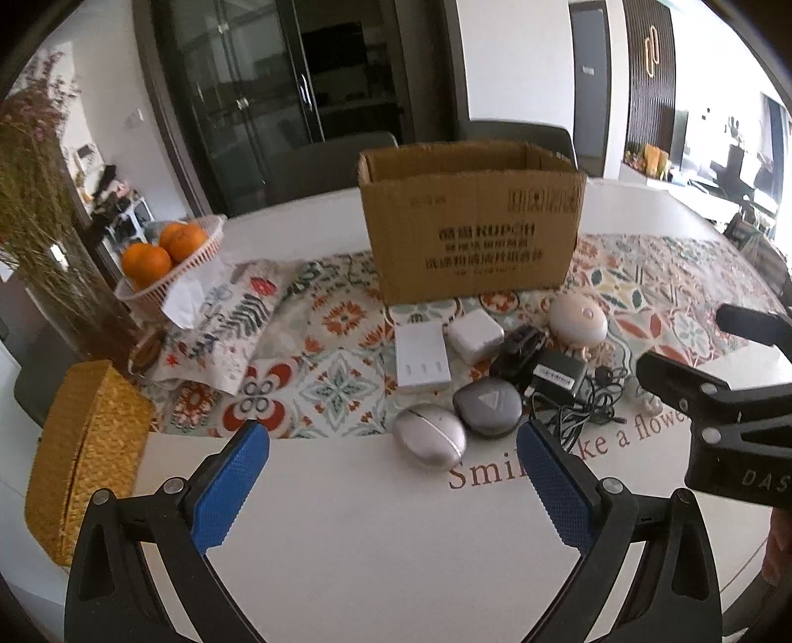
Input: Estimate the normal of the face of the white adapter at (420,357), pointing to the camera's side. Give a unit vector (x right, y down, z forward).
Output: x=-0.12, y=-0.68, z=-0.72
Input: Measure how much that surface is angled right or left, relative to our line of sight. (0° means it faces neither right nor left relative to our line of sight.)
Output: 4° left
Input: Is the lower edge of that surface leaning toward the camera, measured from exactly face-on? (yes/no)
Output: yes
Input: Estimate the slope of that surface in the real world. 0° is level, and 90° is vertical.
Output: 1°
